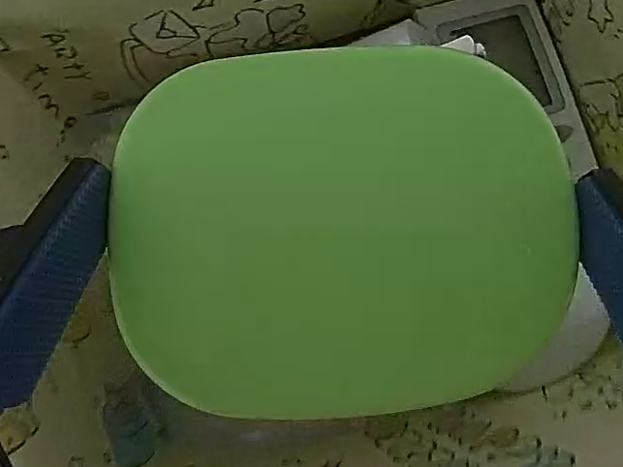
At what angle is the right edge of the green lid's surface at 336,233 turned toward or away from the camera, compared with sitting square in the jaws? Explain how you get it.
Normal (right, down, forward): [-0.03, -0.03, -1.00]
Line between the fingertips: [1.00, 0.01, -0.03]
Result: 0°
